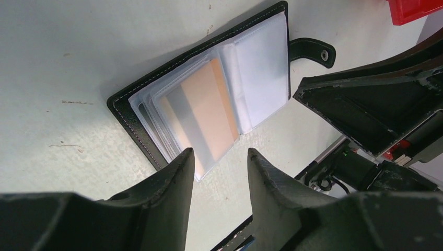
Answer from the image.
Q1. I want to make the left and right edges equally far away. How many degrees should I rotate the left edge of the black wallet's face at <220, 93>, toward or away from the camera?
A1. Turn it 40 deg away from the camera.

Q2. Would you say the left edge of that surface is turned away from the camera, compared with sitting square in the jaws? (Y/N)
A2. N

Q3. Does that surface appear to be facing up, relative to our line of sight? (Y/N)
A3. N

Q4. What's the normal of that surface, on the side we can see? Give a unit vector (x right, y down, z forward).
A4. x=0.61, y=0.42, z=-0.67

